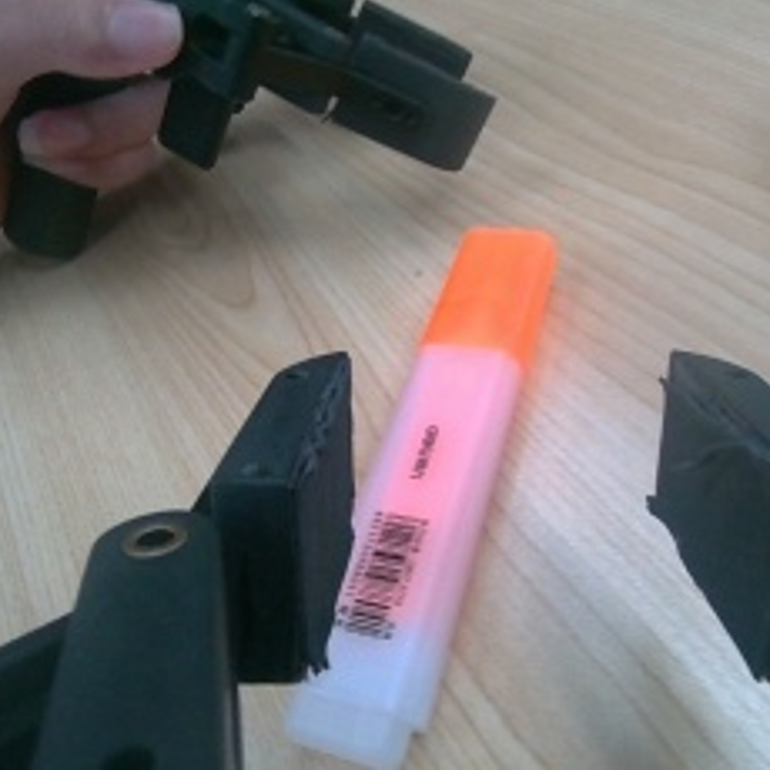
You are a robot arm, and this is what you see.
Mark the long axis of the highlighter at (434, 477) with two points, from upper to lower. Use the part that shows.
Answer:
(509, 222) and (350, 760)
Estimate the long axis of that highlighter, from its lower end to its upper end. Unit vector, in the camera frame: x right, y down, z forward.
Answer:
x=0.29, y=-0.79, z=0.54
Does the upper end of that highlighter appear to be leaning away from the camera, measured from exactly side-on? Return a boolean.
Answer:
True
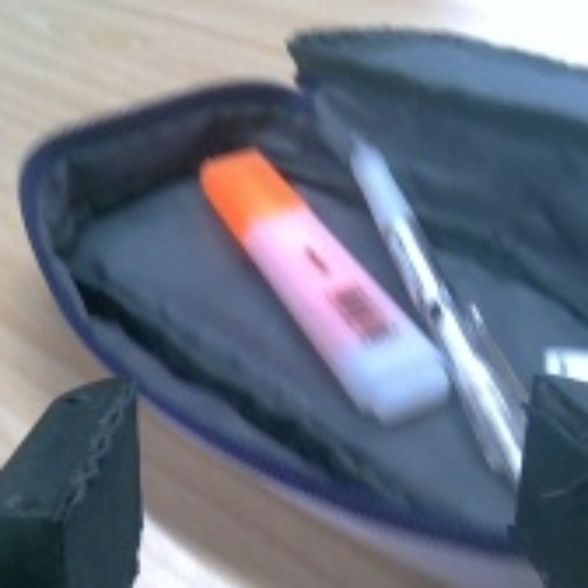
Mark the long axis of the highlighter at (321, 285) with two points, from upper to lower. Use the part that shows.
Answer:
(212, 155) and (428, 411)
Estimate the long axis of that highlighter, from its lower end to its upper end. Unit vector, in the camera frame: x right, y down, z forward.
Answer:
x=-0.45, y=-0.56, z=0.70
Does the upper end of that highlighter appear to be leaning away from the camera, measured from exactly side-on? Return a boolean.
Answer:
True
